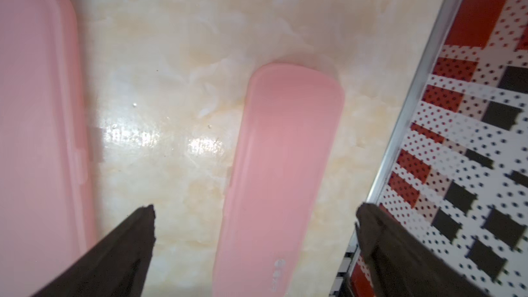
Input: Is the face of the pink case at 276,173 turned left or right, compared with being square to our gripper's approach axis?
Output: Right
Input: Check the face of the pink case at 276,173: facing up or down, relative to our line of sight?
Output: Down
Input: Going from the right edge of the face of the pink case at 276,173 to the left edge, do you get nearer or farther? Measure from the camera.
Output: Nearer
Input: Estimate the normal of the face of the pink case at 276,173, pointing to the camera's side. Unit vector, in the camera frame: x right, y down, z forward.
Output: [0.19, 0.42, -0.89]
